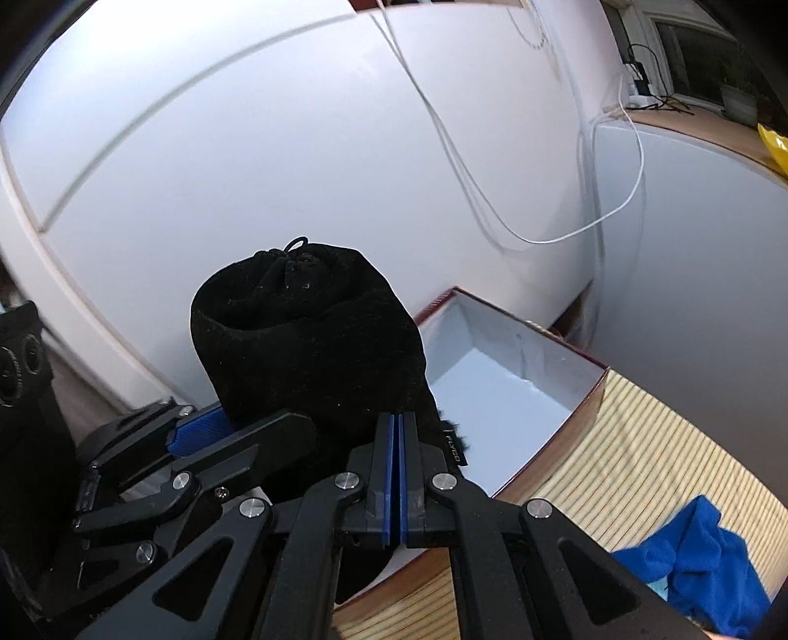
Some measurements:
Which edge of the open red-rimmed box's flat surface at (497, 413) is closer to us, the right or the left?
the right edge
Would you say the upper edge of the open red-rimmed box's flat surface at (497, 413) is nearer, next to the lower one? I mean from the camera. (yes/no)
no
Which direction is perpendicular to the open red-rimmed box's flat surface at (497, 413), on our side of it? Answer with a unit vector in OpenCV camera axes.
x=-0.39, y=-0.70, z=-0.60
